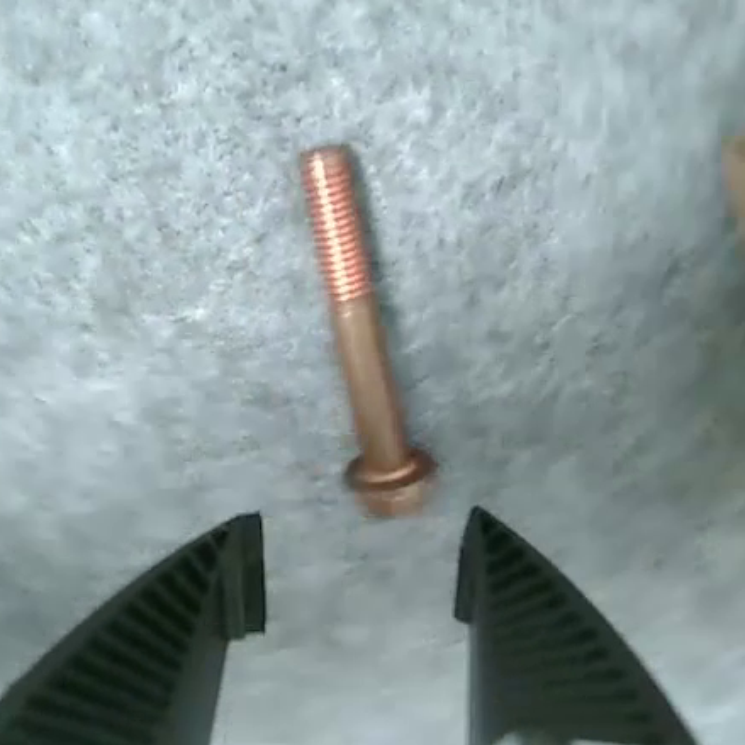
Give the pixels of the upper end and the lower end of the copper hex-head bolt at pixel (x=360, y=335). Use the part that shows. (x=324, y=146) and (x=394, y=515)
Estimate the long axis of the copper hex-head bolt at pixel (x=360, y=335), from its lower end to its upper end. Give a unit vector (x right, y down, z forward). x=-0.18, y=-0.95, z=-0.27
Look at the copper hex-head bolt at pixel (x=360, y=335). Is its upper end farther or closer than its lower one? Closer
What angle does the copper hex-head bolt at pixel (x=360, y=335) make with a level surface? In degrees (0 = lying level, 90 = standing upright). 7°
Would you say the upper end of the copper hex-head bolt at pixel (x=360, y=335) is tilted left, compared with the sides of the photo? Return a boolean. True
